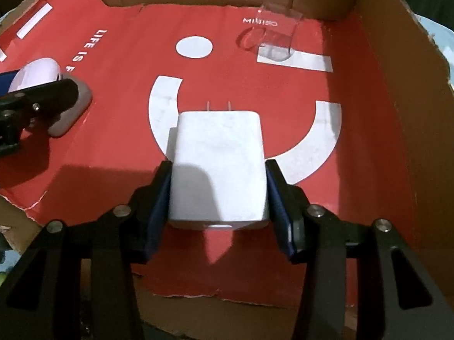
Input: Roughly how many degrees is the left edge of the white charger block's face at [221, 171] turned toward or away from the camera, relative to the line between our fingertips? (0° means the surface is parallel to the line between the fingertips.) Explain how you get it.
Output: Normal (right, down, forward): (0.01, -0.42, -0.91)
Line between the fingertips: (1.00, 0.00, 0.04)
Result: away by 2 deg
